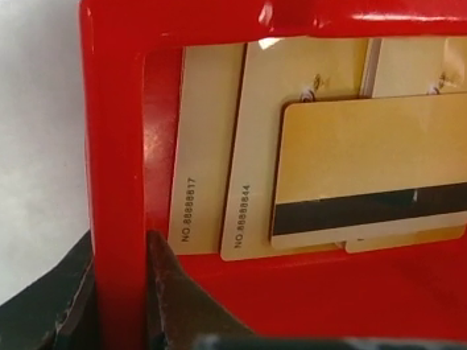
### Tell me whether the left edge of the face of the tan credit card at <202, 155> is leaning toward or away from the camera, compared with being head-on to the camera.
toward

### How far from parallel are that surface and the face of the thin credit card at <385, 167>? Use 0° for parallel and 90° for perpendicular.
1 deg

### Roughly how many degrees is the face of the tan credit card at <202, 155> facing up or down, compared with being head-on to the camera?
down by 22 deg

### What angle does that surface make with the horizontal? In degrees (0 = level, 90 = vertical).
3 deg

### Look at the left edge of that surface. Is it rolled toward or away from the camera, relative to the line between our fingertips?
toward

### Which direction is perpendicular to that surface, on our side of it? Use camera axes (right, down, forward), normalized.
x=0.33, y=0.39, z=-0.86

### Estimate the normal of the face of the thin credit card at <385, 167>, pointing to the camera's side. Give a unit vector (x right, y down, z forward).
x=0.32, y=0.37, z=-0.87

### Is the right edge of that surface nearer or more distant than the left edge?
more distant

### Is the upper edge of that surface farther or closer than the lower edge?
closer

